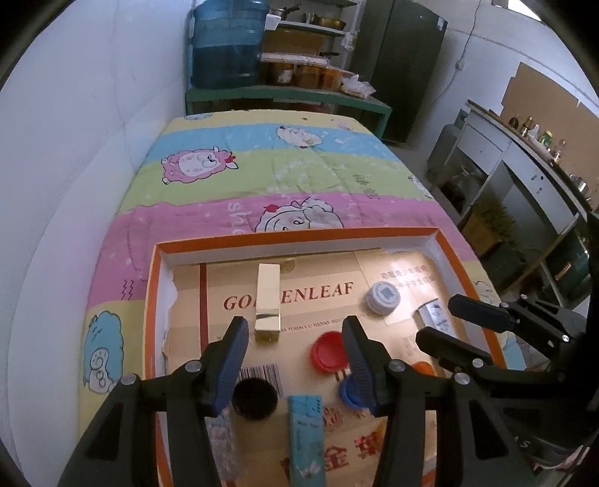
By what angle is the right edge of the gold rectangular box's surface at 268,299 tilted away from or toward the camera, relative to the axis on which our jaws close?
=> 5° away
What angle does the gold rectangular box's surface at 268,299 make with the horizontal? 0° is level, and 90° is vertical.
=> 3°
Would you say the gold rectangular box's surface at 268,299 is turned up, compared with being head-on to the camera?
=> yes
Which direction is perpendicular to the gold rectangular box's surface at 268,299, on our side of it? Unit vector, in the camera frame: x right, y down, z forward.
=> (0.11, -0.68, -0.73)
